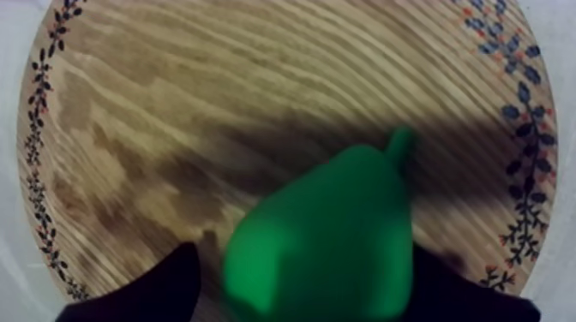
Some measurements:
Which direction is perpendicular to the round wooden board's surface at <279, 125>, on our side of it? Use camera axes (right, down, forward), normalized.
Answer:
x=-0.26, y=0.14, z=-0.96
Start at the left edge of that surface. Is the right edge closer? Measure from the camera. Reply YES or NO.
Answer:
YES
